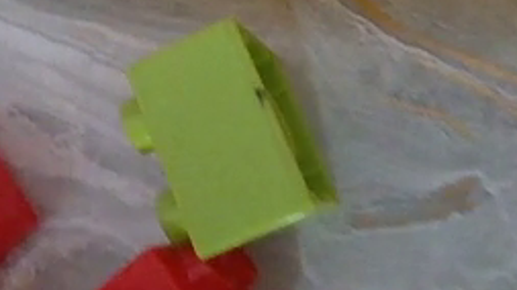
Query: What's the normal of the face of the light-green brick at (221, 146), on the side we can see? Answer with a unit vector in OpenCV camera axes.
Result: (-0.23, -0.07, -0.97)
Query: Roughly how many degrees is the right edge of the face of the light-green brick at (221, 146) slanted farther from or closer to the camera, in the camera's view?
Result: closer by 16 deg
